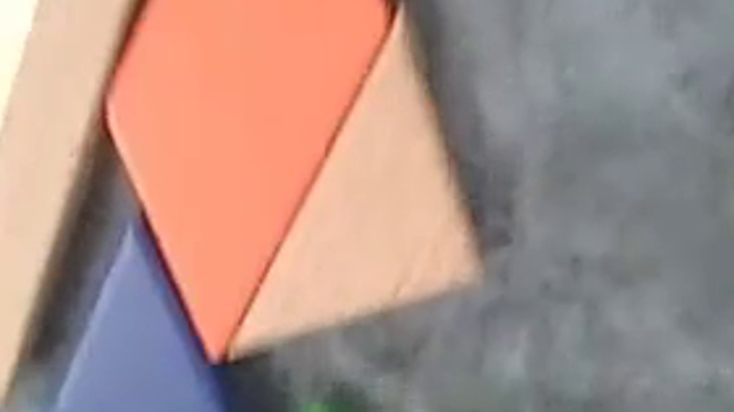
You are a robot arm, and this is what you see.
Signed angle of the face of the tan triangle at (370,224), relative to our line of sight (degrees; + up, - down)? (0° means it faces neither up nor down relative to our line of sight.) -17
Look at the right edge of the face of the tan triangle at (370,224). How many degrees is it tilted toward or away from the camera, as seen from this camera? 5° toward the camera
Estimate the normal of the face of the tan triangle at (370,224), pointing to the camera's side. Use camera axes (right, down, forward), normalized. (-0.08, 0.28, -0.96)
